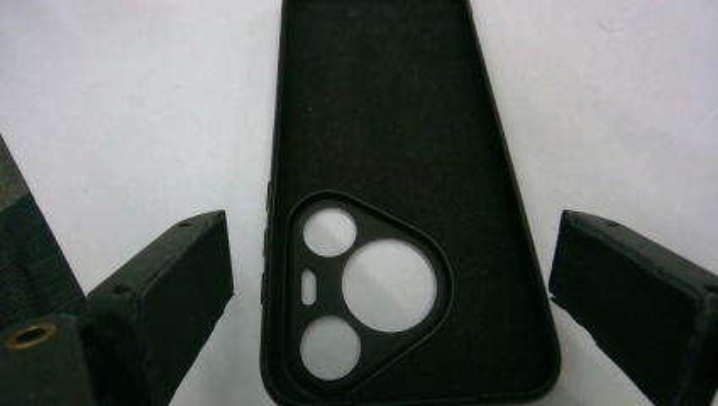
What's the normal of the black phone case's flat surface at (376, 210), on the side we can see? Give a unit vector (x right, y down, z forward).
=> [-0.03, -0.41, -0.91]
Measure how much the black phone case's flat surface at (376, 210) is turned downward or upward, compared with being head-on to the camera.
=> up by 23 degrees
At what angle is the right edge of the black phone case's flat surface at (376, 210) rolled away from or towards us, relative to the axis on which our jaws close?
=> towards by 2 degrees
